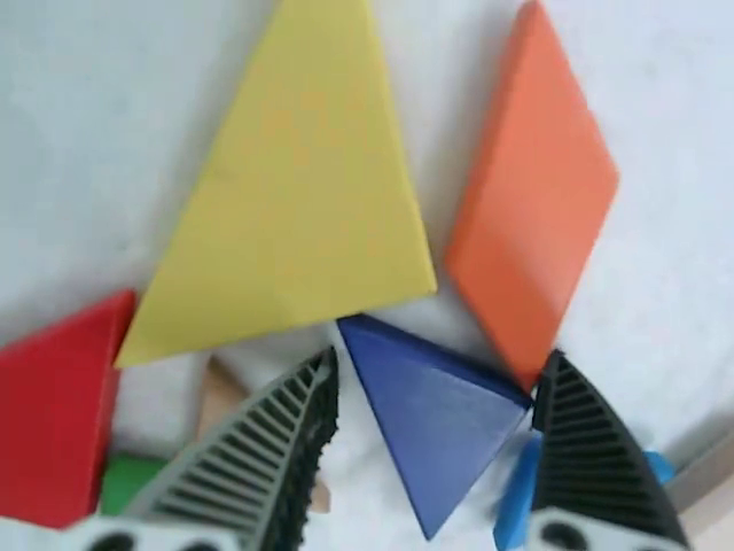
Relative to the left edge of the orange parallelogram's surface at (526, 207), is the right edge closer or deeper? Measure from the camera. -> deeper
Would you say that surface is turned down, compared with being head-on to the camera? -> yep
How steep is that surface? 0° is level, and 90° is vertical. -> 13 deg
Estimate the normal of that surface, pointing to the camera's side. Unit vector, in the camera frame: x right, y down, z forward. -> x=0.24, y=0.34, z=-0.91
